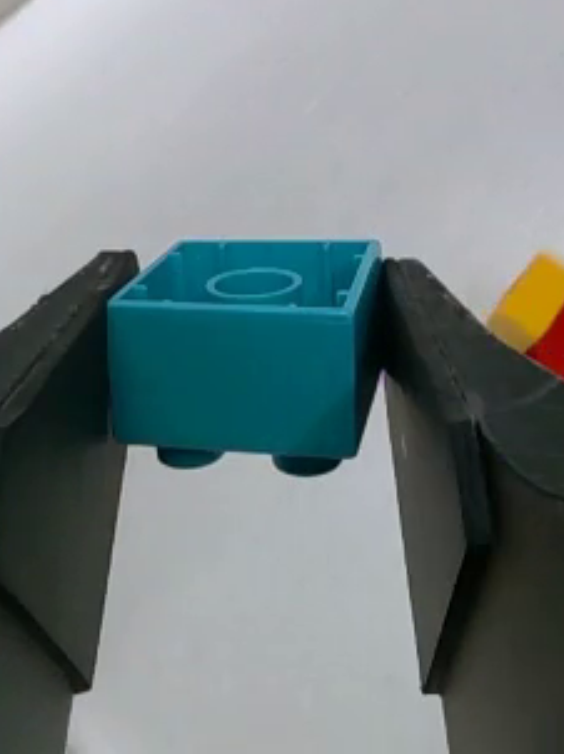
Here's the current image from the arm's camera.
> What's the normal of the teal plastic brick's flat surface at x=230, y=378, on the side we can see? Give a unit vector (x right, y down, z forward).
x=-0.21, y=0.29, z=-0.93
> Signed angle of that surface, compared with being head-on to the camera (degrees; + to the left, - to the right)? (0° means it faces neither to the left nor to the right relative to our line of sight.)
16
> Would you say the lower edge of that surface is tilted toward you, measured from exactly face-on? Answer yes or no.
no
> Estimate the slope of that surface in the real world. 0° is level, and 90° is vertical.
34 degrees
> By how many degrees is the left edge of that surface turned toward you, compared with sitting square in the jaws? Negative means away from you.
-11
